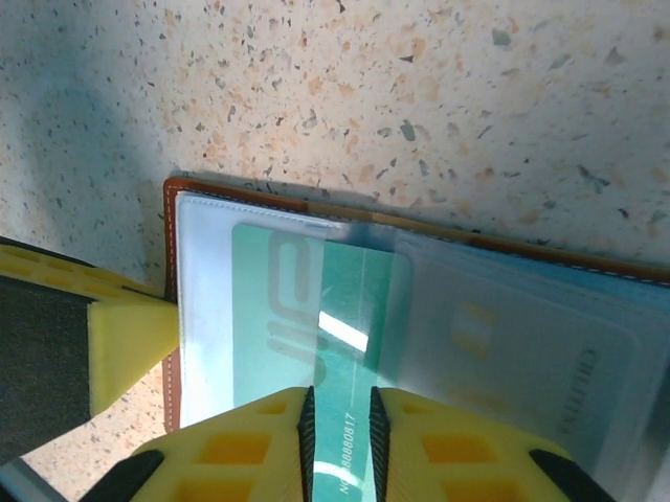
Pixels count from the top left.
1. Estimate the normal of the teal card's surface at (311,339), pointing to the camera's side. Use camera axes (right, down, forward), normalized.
x=-0.47, y=0.17, z=-0.87
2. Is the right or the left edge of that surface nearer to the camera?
Right.
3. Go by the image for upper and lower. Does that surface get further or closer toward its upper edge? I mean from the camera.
Closer.
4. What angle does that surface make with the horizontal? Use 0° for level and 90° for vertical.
4 deg.
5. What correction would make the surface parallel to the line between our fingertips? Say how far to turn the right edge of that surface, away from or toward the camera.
Turn it 27 deg away from the camera.
